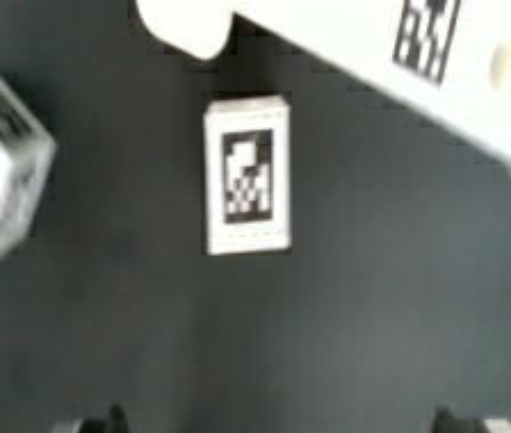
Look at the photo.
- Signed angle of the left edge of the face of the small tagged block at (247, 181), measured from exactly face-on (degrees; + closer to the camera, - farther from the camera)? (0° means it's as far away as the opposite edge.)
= 0
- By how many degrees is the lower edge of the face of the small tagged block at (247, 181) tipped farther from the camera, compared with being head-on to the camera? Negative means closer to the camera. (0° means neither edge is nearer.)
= 12
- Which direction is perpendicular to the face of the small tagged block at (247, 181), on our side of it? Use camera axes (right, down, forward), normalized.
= x=0.02, y=0.26, z=-0.97
